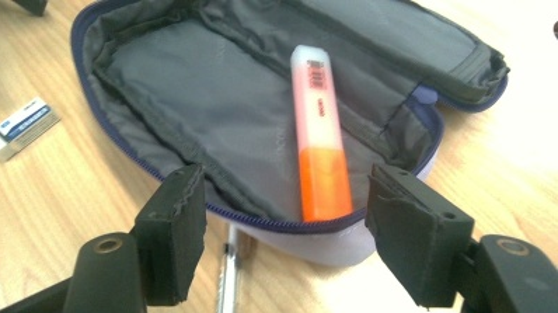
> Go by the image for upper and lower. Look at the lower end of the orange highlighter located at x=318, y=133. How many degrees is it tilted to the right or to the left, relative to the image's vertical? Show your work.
Ends: lower x=329, y=219; upper x=307, y=44
Result: right by 7 deg
